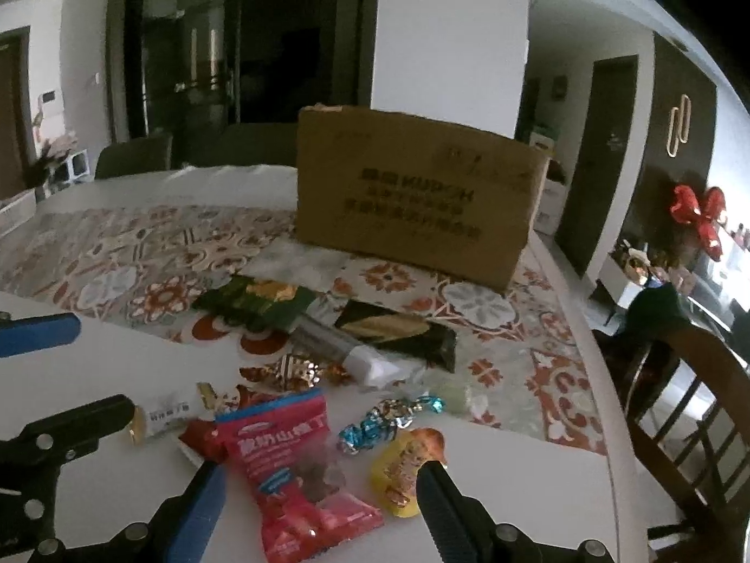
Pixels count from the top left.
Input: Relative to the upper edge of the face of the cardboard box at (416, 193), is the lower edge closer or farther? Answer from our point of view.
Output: Farther.
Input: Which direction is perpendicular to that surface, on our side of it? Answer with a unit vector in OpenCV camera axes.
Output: x=-0.24, y=0.49, z=-0.84
